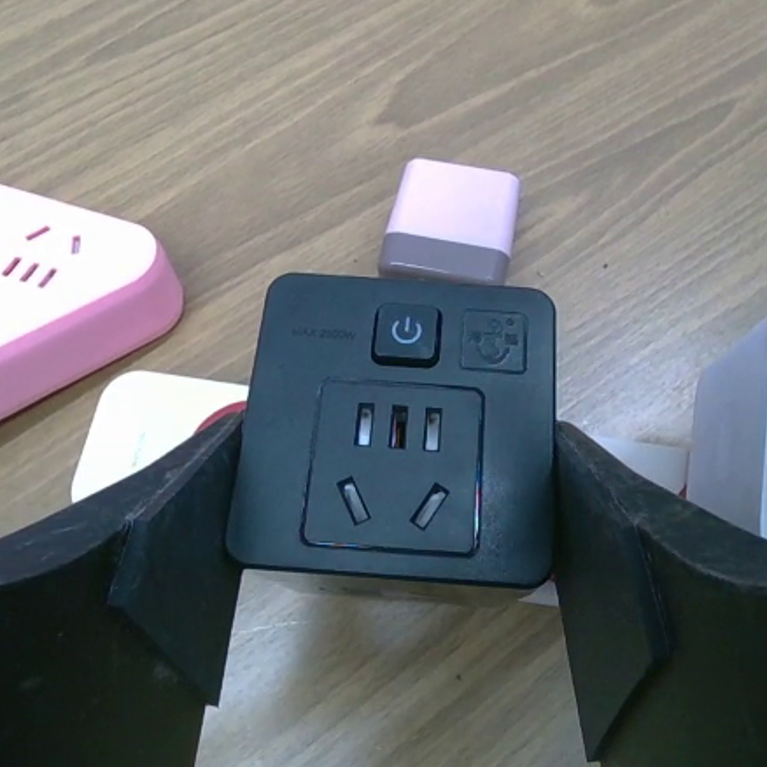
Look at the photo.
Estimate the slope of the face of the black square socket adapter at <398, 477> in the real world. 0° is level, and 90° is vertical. 6°.
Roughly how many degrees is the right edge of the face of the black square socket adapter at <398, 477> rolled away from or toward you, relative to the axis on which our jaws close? Away by 1°.
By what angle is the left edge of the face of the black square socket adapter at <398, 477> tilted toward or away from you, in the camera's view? Away by 2°.
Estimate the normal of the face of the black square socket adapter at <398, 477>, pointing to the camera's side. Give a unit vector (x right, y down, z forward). (-0.05, -0.22, -0.97)
